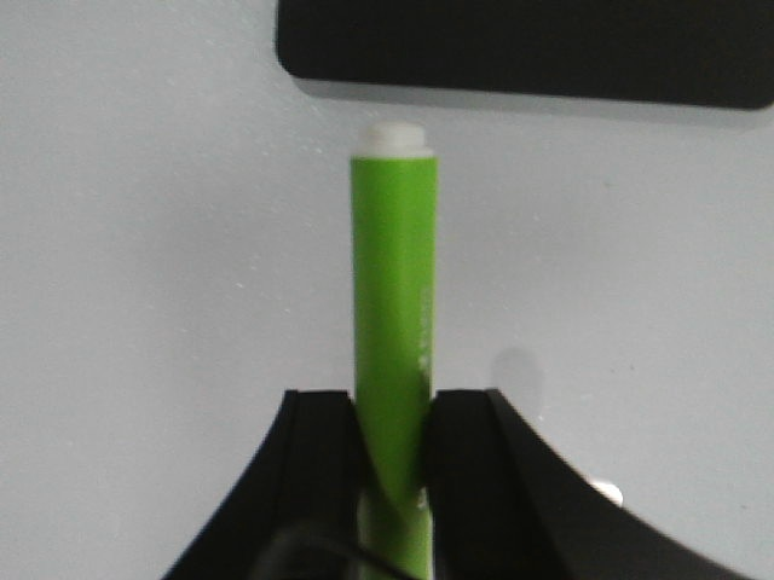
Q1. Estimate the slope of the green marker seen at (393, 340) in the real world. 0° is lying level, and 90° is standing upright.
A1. 10°.

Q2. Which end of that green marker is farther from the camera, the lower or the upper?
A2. Lower.

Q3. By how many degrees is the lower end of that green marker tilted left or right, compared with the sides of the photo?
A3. 0°.

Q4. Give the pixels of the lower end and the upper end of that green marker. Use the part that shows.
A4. (395, 578) and (392, 122)

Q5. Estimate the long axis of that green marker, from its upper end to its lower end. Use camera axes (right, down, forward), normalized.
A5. x=0.01, y=0.97, z=0.23

